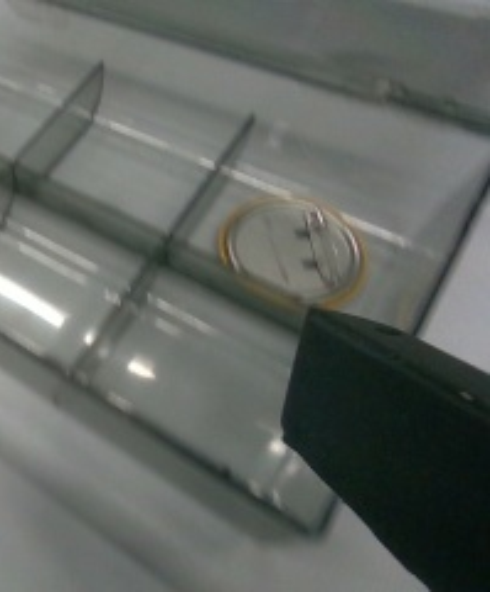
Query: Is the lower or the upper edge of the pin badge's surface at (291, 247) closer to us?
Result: lower
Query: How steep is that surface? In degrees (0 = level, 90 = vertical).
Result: 4°
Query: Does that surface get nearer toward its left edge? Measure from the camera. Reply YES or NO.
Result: YES
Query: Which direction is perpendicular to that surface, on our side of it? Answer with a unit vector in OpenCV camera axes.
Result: x=0.19, y=-0.46, z=-0.87
